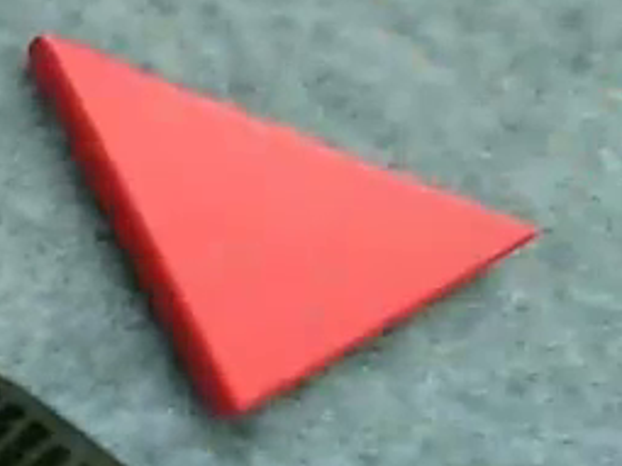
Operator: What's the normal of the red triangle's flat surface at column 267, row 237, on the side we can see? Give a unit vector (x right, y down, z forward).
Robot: (0.51, -0.21, -0.84)
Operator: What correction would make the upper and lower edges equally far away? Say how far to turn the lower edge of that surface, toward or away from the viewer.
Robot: Turn it away from the viewer by 14 degrees.
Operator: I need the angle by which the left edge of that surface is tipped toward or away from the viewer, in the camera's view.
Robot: Toward by 29 degrees.
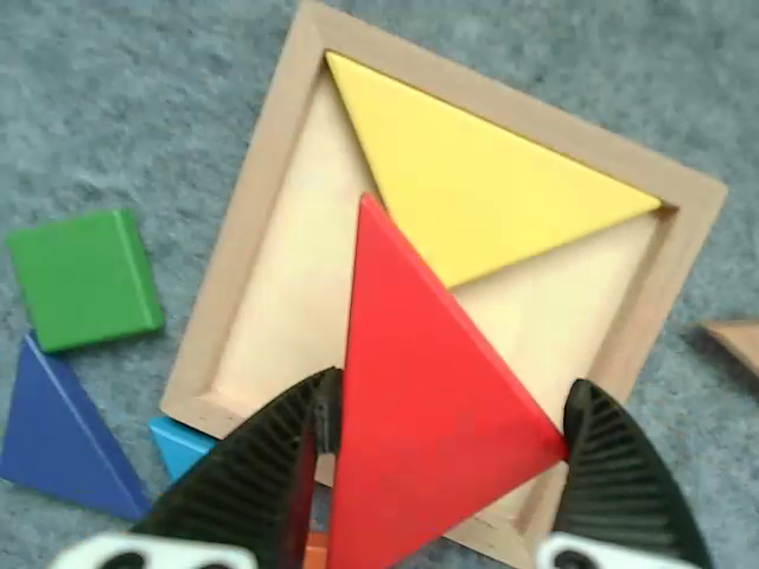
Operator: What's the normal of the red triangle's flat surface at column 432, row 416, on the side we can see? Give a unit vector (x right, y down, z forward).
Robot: (-0.16, 0.28, -0.95)
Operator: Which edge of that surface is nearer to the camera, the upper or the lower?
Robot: Upper.
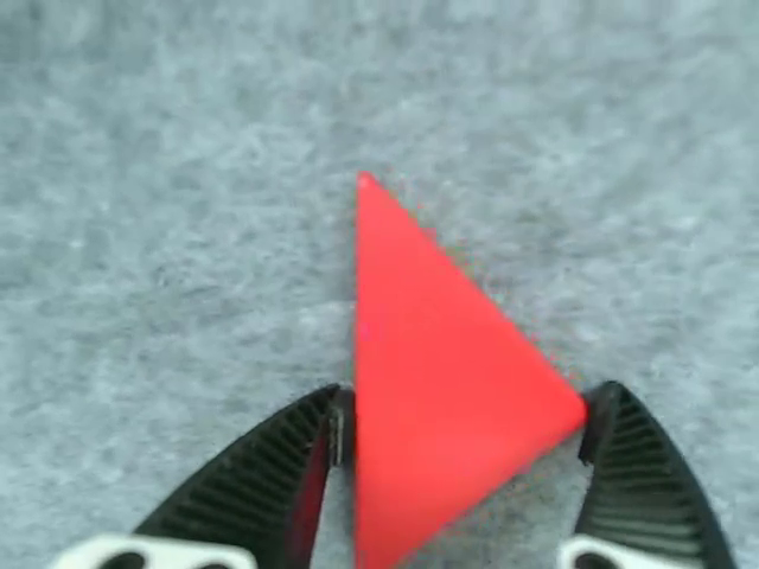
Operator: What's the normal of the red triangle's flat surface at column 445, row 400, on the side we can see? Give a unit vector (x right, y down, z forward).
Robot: (-0.04, 0.21, -0.98)
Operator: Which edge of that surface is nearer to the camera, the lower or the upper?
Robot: Upper.
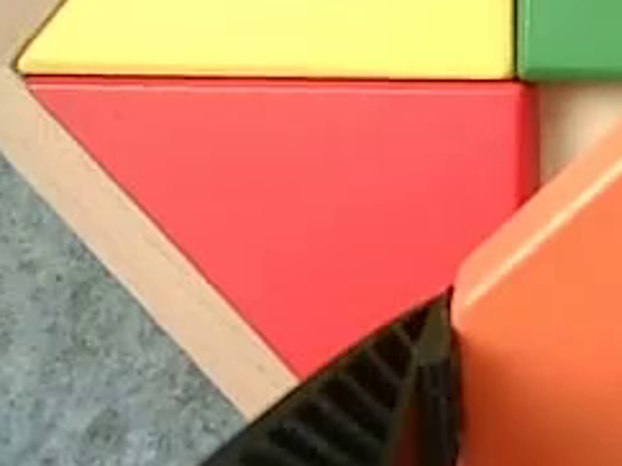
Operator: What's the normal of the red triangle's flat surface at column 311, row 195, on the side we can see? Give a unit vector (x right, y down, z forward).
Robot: (-0.39, 0.18, -0.90)
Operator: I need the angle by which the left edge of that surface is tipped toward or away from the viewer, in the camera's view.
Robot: Away by 23 degrees.
